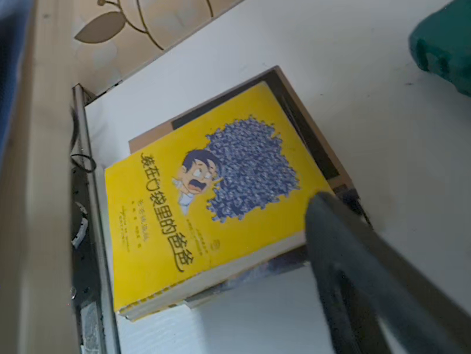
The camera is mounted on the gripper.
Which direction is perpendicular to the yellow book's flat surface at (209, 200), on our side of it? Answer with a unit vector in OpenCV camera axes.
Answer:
(-0.32, -0.50, -0.81)
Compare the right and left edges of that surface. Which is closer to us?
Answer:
the right edge
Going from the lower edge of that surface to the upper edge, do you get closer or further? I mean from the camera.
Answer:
further
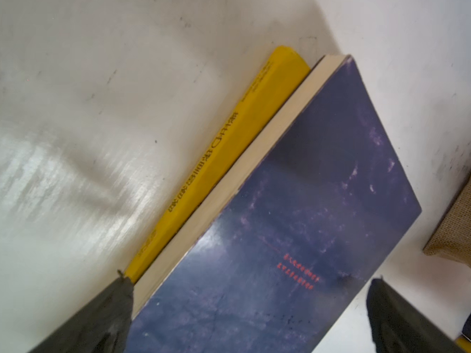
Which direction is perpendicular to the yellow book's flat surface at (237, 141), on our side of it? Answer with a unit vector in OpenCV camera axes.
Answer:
(0.15, 0.28, -0.95)
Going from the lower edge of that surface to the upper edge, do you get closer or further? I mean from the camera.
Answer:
closer
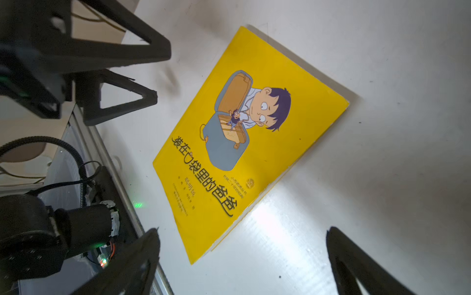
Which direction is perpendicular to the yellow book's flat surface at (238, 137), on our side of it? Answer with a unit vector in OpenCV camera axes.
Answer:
(-0.48, -0.10, -0.87)
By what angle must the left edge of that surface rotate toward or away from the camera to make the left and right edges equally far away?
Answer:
turn it 28 degrees toward the camera
